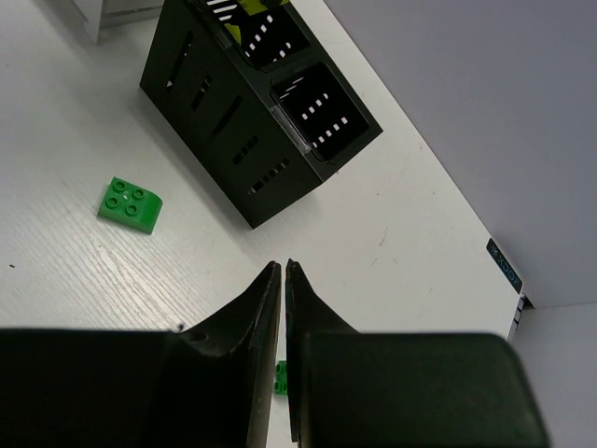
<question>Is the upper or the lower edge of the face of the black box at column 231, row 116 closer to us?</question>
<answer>Upper.</answer>
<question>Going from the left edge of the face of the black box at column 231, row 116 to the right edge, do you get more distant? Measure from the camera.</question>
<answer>No.</answer>
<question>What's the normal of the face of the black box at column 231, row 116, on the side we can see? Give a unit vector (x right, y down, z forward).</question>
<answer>x=-0.59, y=0.54, z=-0.60</answer>
